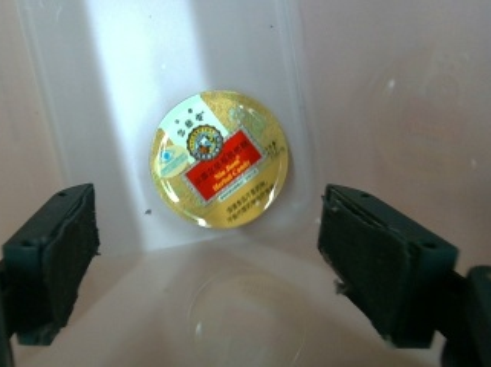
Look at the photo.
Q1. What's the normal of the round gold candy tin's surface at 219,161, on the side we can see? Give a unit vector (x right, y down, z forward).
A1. (0.18, 0.11, -0.98)

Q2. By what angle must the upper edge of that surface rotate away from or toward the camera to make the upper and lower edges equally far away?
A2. Turn it away from the camera by 2°.

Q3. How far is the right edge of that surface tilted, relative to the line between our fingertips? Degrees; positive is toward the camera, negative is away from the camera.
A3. 1

